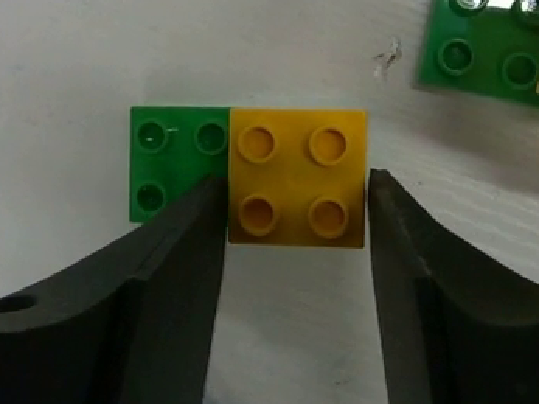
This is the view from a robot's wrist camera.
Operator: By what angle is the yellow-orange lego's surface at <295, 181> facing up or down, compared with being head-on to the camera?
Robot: down by 8°
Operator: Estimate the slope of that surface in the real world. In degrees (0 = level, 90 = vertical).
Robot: 3°
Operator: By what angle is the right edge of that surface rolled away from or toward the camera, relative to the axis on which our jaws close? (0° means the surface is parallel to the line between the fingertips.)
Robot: toward the camera by 3°
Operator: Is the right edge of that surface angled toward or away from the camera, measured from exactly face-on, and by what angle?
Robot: toward the camera by 5°
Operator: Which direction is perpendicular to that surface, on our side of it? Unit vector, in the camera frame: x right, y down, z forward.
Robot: x=-0.13, y=0.18, z=-0.98
